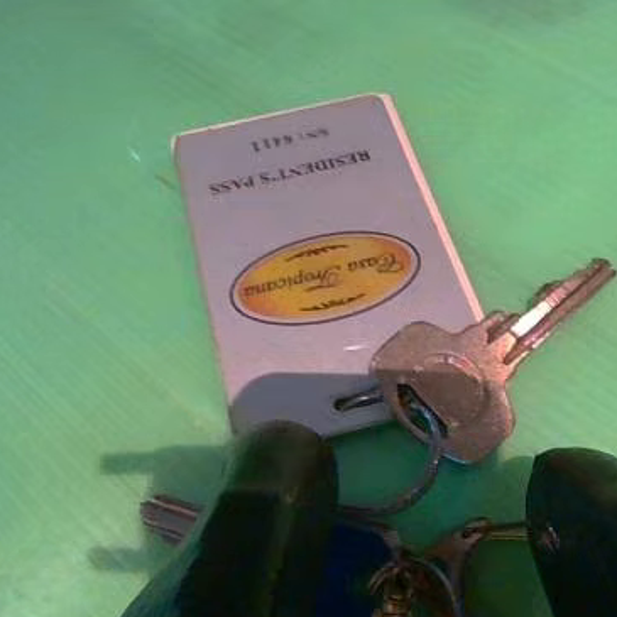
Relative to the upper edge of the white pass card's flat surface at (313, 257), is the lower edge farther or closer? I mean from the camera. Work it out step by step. Normal (right, down, forward): x=-0.18, y=-0.56, z=-0.81
Result: Closer.
